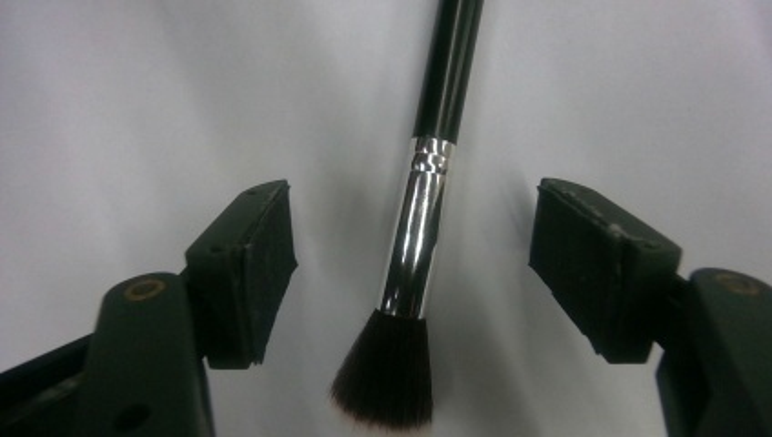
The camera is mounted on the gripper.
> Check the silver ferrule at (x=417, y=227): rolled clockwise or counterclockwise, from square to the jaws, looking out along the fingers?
Clockwise.
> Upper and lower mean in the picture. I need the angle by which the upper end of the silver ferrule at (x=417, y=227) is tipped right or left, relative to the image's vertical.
Right by 10 degrees.
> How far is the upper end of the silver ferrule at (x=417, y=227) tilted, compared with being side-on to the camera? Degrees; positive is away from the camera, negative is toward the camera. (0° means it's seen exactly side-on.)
3
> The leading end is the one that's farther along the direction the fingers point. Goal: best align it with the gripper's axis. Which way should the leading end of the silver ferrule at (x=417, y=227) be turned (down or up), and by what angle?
Turn it down by 68 degrees.
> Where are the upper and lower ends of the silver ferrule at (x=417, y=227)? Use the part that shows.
(x=434, y=137) and (x=401, y=317)
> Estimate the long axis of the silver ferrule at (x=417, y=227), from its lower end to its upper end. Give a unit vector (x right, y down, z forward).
[0.19, -0.98, 0.06]
